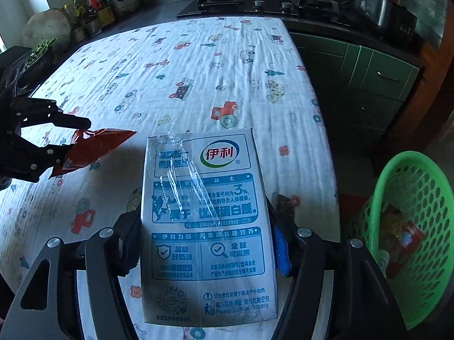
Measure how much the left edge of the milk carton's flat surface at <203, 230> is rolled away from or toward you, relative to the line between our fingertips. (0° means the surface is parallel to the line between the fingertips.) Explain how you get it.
Normal (right, down, forward): [-0.02, -0.47, -0.88]
Line between the fingertips: [0.99, 0.00, 0.12]
Result: away by 8 degrees

